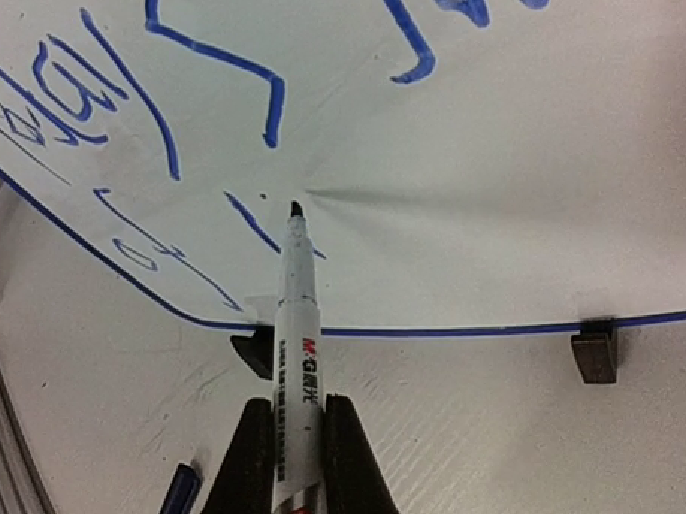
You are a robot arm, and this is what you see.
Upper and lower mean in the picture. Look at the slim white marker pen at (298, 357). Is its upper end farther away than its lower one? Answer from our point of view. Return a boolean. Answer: true
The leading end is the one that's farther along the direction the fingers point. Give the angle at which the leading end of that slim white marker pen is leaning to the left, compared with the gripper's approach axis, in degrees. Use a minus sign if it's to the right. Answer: 0
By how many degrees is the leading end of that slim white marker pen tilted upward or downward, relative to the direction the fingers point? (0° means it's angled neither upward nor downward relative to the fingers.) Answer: 6 degrees up
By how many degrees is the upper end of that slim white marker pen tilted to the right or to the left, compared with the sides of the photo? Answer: 0 degrees
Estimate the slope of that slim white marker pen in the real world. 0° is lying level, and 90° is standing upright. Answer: 21 degrees
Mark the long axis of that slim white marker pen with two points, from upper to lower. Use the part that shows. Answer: (299, 202) and (297, 513)
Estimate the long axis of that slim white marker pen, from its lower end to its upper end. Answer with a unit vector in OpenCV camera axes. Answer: [-0.06, -0.69, 0.72]
